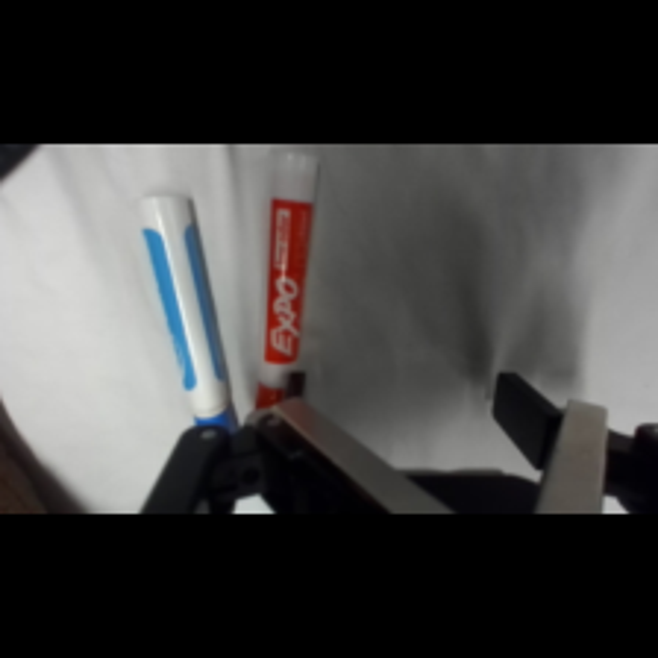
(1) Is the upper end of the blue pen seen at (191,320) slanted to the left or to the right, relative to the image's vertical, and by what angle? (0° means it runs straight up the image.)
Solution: To the left by 14 deg.
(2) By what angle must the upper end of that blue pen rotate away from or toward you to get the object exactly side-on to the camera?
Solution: Turn it away from me by 12 deg.
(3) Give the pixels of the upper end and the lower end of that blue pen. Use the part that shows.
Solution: (161,197) and (219,434)
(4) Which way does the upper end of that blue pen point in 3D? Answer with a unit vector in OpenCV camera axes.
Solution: x=-0.12, y=-0.95, z=-0.28
